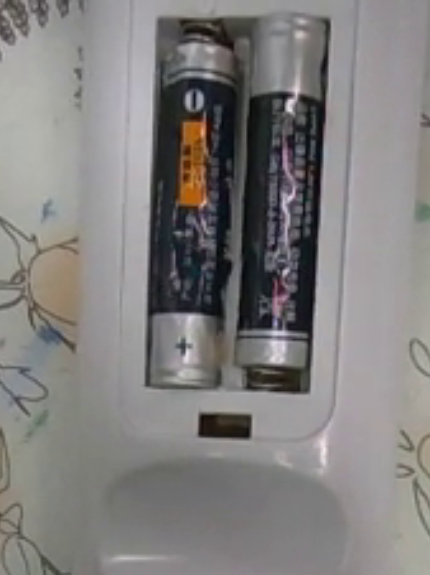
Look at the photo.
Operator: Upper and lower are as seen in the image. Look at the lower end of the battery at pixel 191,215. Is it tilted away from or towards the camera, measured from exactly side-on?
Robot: towards
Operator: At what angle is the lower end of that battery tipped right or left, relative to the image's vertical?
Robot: left by 4°
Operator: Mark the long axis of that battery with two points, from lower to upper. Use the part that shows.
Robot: 179,387 and 205,23
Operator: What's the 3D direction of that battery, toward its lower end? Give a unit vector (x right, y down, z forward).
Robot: [-0.08, 0.98, -0.17]
